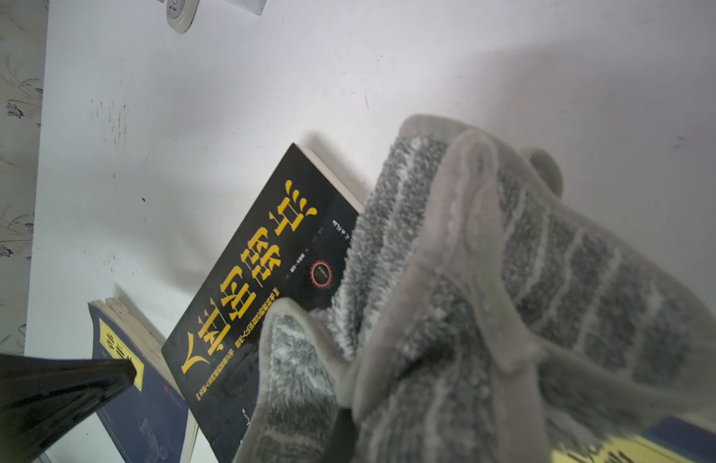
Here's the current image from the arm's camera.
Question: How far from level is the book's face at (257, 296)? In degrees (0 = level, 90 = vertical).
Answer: 2°

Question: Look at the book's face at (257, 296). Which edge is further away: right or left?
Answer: left

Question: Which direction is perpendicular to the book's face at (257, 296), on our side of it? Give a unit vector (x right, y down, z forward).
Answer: [-0.45, -0.01, -0.89]

